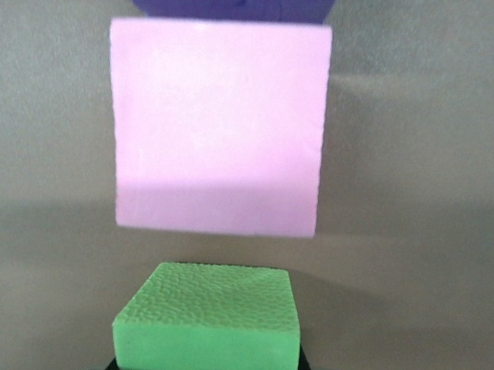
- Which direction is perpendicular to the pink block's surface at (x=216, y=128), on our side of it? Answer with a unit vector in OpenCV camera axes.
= [-0.03, 0.12, -0.99]
